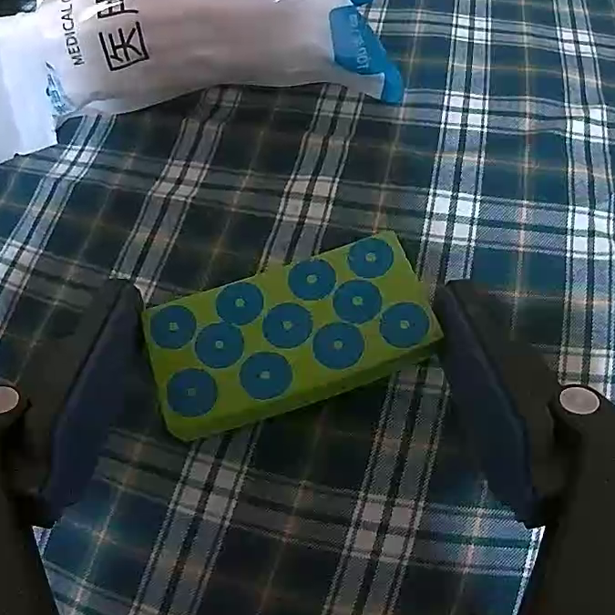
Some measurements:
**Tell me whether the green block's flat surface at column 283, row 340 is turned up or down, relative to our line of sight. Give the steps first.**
Normal (right, down, forward): x=-0.07, y=-0.37, z=-0.93
Result: up

